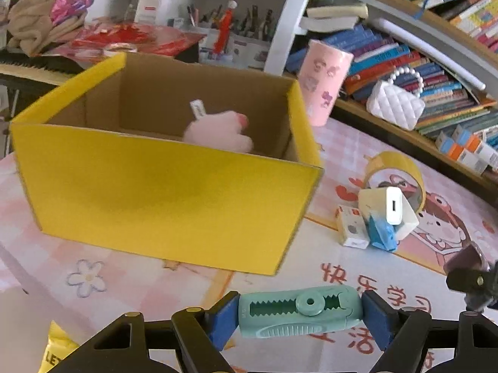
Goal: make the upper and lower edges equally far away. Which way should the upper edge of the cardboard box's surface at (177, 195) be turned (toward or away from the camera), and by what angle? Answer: Turn it 41 degrees away from the camera.
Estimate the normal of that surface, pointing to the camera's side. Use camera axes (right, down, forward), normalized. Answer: x=-0.05, y=0.61, z=-0.79
